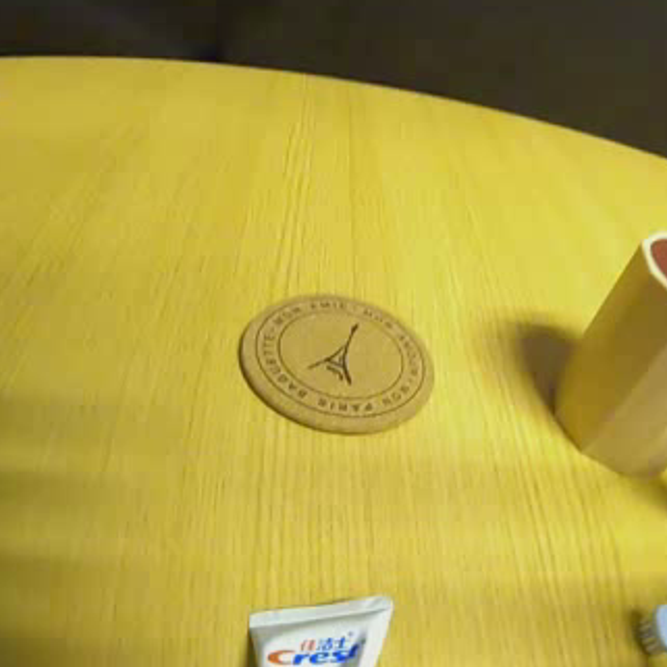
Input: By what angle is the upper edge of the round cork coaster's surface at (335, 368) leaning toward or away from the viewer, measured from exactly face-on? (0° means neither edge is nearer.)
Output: away from the viewer by 42 degrees
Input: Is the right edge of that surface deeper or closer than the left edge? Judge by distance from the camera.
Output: deeper
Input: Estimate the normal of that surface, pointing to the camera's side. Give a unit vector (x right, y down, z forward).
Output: x=0.20, y=-0.70, z=-0.68
